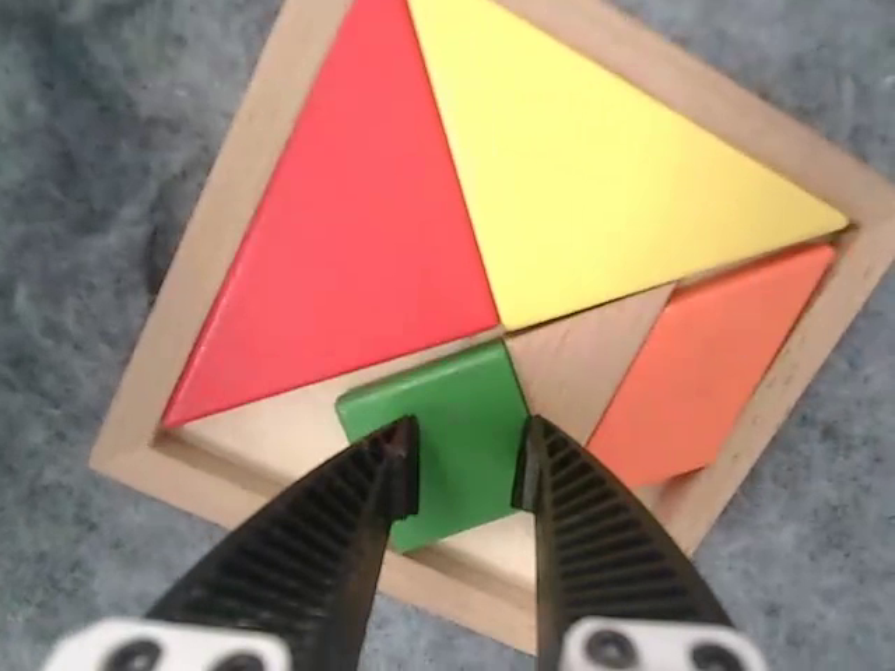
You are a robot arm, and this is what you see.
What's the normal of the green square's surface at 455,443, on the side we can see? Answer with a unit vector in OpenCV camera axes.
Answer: [0.00, 0.26, -0.97]
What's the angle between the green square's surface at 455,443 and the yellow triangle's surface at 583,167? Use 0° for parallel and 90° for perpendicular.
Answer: 2°
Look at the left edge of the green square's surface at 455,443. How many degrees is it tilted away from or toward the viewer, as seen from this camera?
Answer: 0°
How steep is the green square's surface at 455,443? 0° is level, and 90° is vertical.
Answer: 2°
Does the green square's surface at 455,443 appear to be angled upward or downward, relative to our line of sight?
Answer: downward
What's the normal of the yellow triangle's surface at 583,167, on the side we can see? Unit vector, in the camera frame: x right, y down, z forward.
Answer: [0.01, 0.24, -0.97]
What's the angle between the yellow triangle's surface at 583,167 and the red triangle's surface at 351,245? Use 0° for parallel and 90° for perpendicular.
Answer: 1°
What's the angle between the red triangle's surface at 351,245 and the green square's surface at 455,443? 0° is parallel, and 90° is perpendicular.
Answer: 2°
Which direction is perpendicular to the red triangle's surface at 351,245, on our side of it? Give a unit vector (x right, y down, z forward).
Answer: [0.01, 0.23, -0.97]
